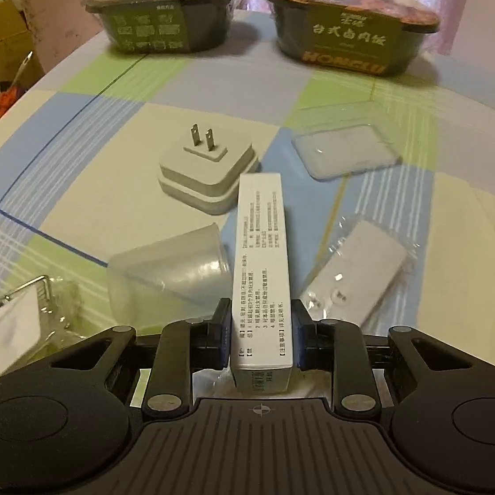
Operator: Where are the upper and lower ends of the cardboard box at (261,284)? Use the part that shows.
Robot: (258,173) and (265,393)
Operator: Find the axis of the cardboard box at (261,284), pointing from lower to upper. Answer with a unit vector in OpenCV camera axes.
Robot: [0.00, -0.79, 0.61]
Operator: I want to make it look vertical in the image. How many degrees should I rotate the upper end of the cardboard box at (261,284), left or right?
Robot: Turn it 2° right.
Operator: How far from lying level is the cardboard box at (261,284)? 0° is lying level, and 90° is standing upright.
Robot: 8°.
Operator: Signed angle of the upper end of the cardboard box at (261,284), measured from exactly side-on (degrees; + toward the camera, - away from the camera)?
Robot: -35
